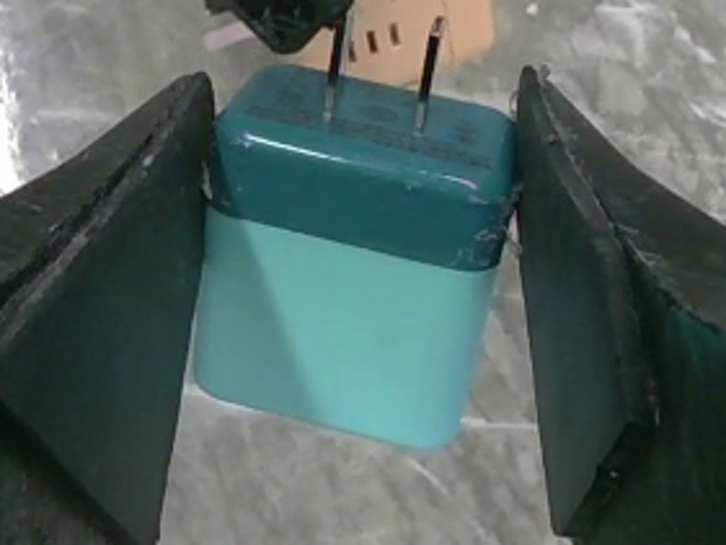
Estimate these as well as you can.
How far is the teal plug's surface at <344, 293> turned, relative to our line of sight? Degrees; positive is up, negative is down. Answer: -36
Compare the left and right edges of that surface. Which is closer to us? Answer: the right edge
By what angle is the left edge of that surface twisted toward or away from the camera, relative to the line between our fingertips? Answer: 7° away from the camera
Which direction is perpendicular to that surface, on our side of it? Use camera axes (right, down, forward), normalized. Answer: [-0.17, 0.57, -0.80]
